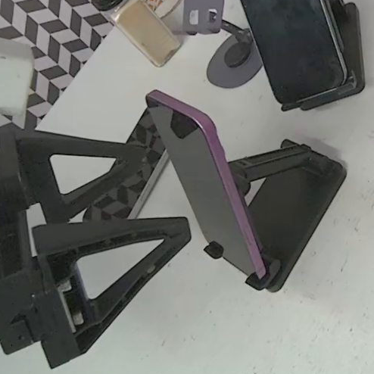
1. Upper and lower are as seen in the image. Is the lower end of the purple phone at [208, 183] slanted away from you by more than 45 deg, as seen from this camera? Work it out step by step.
Ends: lower [255, 282]; upper [162, 86]
Axis, upper to lower (right, down, forward): x=0.41, y=0.77, z=0.49
Result: no
